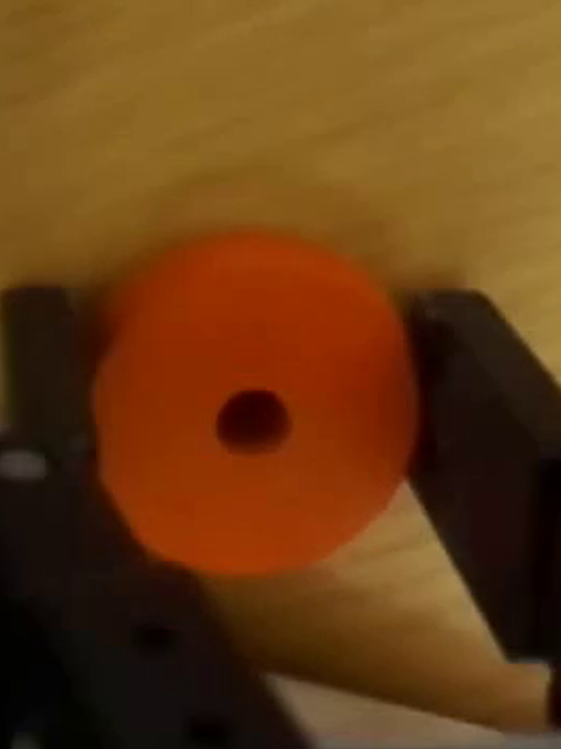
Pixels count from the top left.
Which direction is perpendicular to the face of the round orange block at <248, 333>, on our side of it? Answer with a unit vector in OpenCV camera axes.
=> (0.23, 0.34, -0.91)
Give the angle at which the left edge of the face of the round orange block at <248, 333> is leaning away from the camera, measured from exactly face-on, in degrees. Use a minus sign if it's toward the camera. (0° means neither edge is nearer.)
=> -13
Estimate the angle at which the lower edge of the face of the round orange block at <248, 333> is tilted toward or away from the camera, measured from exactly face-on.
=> 19 degrees away
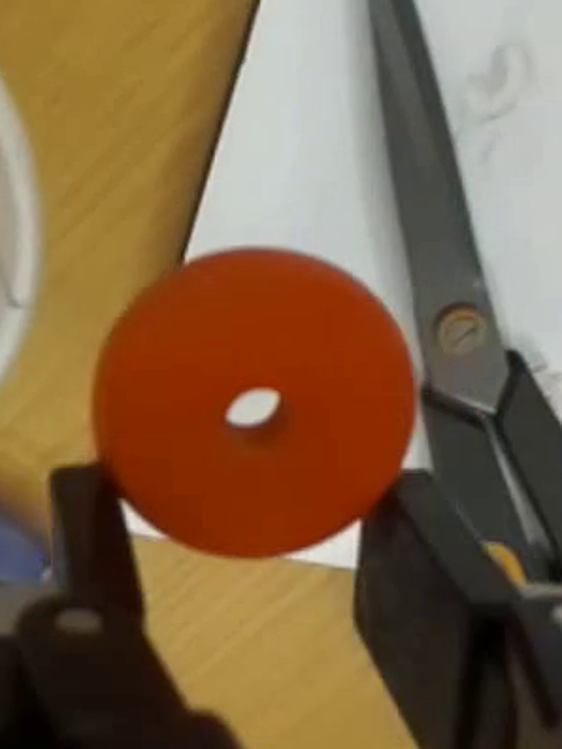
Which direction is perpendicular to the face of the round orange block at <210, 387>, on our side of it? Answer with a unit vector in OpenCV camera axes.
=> (0.12, 0.15, -0.98)
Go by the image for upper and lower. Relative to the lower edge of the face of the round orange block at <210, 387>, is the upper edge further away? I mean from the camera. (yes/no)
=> no
